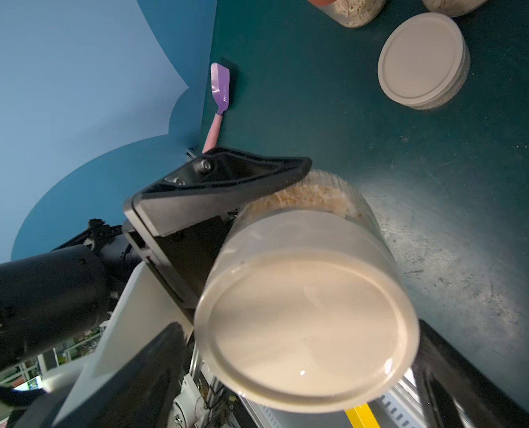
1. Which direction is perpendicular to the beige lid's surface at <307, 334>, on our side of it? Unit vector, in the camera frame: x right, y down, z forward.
x=-0.19, y=0.40, z=-0.90
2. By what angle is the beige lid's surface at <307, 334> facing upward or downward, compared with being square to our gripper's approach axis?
6° up.
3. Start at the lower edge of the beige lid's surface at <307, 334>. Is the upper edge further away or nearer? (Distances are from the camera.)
Nearer.
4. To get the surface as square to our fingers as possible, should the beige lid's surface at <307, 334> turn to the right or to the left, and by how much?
Turn it 5° right.
